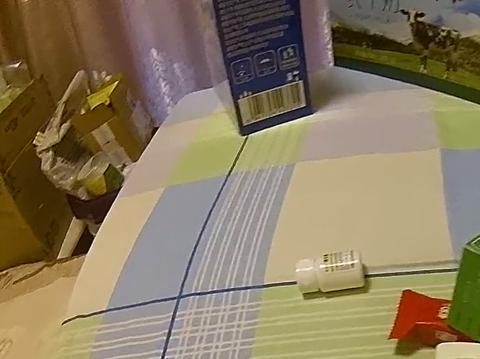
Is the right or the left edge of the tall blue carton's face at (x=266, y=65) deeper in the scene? Right.
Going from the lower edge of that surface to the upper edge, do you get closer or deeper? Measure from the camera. Closer.
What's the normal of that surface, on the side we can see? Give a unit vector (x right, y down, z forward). x=0.22, y=0.45, z=-0.86
